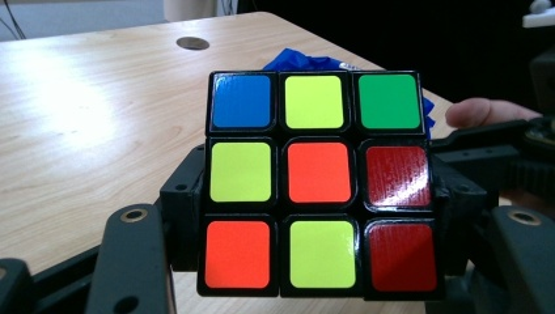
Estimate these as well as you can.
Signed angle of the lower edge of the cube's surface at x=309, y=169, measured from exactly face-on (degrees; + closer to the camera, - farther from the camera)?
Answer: 8
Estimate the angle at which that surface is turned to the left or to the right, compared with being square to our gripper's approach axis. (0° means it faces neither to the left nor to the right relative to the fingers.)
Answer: To the left by 3 degrees
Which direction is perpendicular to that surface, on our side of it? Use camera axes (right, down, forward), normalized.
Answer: [-0.04, -0.19, -0.98]
